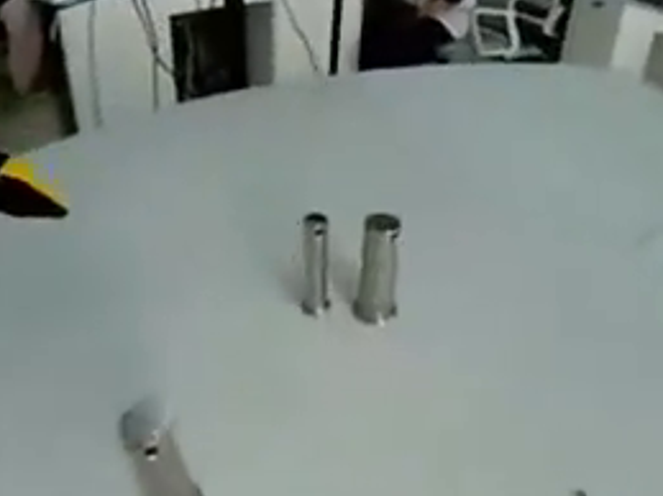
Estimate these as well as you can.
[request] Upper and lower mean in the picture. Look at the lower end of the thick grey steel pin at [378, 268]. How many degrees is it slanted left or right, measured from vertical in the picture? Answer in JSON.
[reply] {"direction": "left", "degrees": 5}
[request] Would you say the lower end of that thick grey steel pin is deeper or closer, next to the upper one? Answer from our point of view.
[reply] deeper
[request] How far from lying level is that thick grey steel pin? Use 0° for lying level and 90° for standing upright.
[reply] 89 degrees
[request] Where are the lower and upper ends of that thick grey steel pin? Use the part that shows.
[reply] [374, 324] and [383, 214]
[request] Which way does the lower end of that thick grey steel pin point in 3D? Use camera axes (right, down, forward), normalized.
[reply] (-0.01, 0.83, 0.56)
